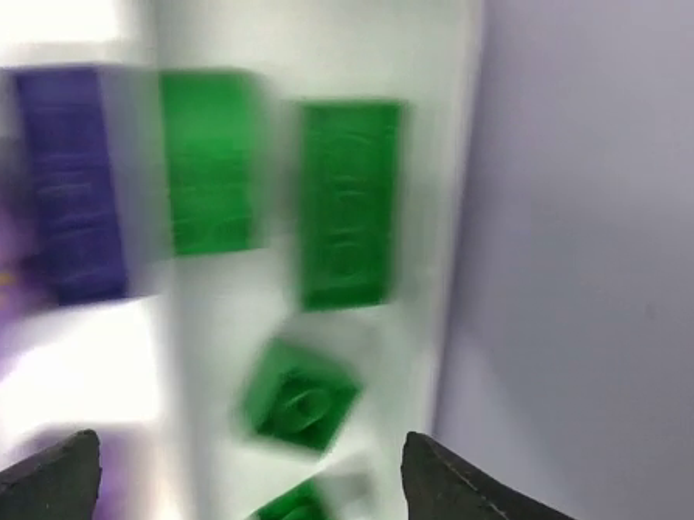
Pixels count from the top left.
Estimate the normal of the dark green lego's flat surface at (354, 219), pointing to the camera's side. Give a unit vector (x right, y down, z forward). x=0.32, y=0.28, z=-0.91
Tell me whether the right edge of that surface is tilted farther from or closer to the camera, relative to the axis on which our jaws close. farther
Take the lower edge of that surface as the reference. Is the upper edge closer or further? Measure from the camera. closer
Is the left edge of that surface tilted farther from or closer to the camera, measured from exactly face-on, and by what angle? 20 degrees closer
